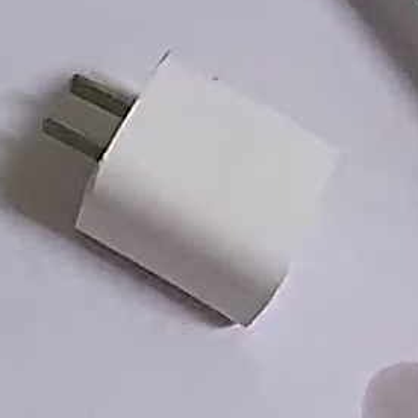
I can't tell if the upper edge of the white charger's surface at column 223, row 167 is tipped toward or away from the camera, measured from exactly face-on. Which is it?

Away.

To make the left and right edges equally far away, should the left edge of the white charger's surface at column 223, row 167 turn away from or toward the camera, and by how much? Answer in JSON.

{"turn": "away", "degrees": 19}

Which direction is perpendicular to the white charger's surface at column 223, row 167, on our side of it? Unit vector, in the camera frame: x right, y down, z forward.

(0.27, -0.41, -0.87)

